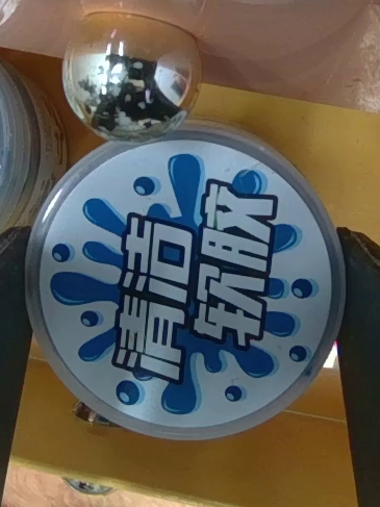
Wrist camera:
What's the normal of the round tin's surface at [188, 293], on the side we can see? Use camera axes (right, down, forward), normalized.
(-0.05, 0.15, -0.99)
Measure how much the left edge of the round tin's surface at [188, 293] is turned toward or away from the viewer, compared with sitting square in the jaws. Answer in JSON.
{"direction": "away", "degrees": 3}
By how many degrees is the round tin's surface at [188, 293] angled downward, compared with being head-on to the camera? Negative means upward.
12
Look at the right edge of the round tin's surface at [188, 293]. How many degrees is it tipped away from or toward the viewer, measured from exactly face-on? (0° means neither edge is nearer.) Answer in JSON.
{"direction": "toward", "degrees": 3}
